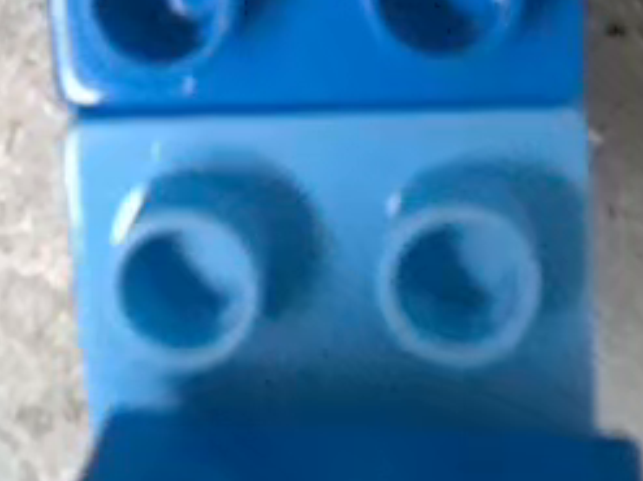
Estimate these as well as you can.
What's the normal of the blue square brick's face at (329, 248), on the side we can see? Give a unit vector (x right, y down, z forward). [-0.04, 0.34, -0.94]
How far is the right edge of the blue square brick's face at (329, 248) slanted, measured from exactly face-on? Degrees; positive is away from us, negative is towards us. -2
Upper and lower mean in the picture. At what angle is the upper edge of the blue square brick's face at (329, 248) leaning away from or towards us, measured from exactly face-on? 20° towards
